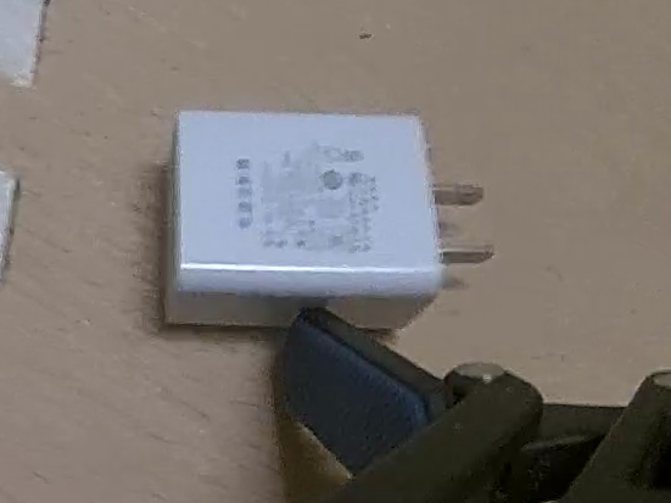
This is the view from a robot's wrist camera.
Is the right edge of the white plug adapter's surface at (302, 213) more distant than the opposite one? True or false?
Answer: true
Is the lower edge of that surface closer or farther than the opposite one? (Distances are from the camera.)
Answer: closer
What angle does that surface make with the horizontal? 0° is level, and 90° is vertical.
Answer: 3°
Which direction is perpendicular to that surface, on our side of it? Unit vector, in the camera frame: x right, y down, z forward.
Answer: [0.24, -0.37, -0.90]
